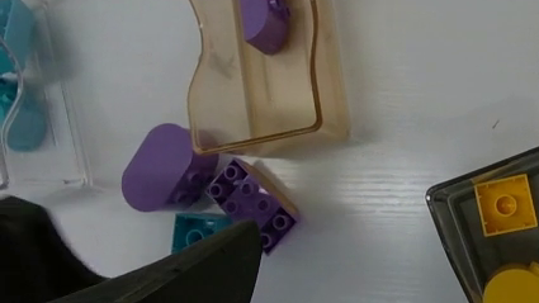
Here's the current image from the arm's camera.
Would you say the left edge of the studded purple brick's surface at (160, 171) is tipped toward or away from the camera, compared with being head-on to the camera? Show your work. Normal (right, down, forward): x=-0.43, y=-0.10, z=-0.90
Result: away
